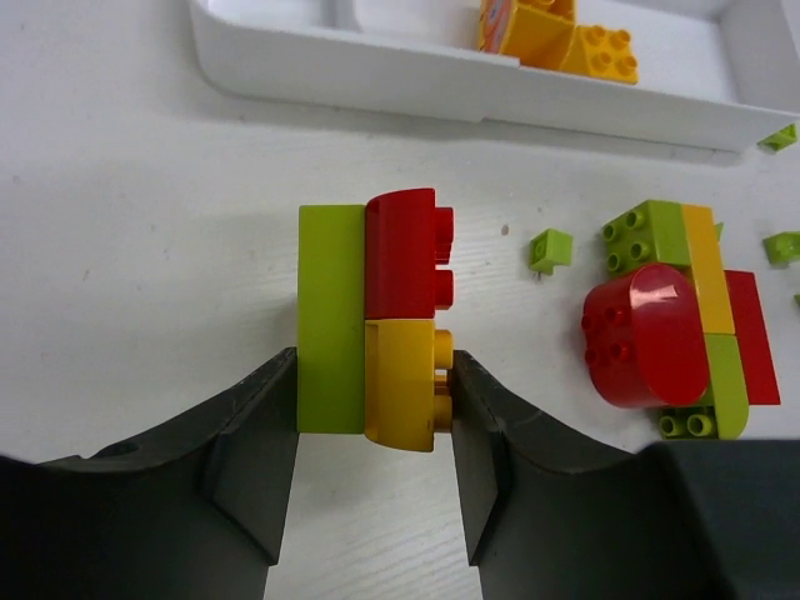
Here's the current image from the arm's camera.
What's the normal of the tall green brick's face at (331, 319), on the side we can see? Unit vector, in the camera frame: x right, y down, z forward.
(-0.09, -0.11, -0.99)
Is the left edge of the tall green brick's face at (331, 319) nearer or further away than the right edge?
Further away
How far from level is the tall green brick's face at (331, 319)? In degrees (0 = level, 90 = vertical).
23 degrees
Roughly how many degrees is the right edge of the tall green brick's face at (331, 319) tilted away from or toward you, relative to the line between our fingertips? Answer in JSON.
{"direction": "toward", "degrees": 5}
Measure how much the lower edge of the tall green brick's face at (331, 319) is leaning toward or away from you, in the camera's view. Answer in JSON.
{"direction": "toward", "degrees": 4}
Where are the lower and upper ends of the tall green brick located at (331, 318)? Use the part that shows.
(331, 433) and (331, 204)
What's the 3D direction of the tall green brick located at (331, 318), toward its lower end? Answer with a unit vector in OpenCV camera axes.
(0.01, 0.99, -0.12)
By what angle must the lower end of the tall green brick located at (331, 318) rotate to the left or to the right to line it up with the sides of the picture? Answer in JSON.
{"turn": "none", "degrees": 0}
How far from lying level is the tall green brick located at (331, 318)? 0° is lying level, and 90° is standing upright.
8 degrees
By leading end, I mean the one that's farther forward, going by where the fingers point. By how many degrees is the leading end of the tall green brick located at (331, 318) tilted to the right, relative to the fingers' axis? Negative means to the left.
0
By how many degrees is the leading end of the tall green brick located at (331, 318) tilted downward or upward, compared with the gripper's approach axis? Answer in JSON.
{"direction": "up", "degrees": 33}
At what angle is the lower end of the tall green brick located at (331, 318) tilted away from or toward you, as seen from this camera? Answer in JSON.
{"direction": "toward", "degrees": 5}
